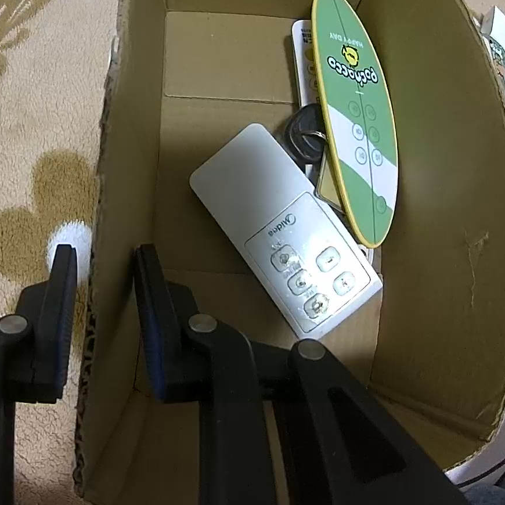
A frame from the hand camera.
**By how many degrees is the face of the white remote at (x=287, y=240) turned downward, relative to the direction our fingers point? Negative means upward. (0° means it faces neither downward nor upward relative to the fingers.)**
-28

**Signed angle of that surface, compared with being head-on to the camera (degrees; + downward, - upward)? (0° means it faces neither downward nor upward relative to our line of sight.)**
1

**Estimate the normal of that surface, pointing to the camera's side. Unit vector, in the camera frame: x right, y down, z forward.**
x=-0.03, y=0.04, z=-1.00

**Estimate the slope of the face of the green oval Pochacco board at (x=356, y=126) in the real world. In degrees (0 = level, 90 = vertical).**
16°

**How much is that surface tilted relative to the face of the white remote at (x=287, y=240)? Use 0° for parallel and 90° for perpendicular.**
23°

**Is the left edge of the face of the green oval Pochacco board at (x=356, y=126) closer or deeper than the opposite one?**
Closer

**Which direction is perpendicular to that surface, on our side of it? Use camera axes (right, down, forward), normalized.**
x=0.36, y=0.03, z=-0.93

